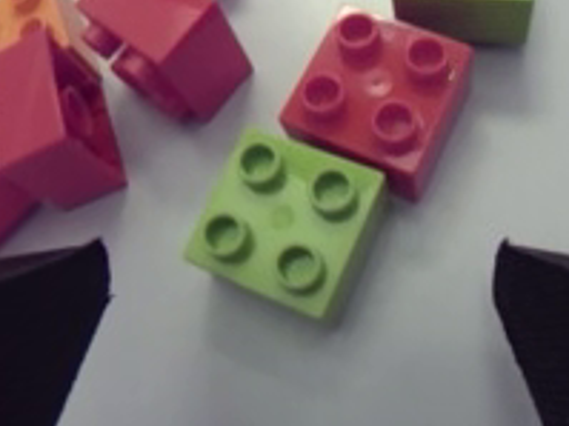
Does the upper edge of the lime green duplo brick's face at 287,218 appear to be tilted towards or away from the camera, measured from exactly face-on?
away from the camera
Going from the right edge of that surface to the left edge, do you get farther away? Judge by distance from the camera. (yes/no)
yes
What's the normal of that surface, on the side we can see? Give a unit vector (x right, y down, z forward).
(-0.23, -0.29, -0.93)
